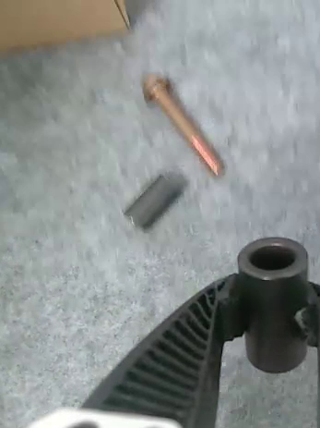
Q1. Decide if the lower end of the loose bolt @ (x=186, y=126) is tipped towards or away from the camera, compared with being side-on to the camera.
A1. Towards

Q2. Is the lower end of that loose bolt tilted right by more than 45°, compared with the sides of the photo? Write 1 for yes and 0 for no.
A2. 0

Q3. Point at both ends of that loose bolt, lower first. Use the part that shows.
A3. (x=222, y=174) and (x=147, y=74)

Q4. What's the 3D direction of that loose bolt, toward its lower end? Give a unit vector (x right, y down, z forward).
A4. (0.56, 0.79, -0.24)

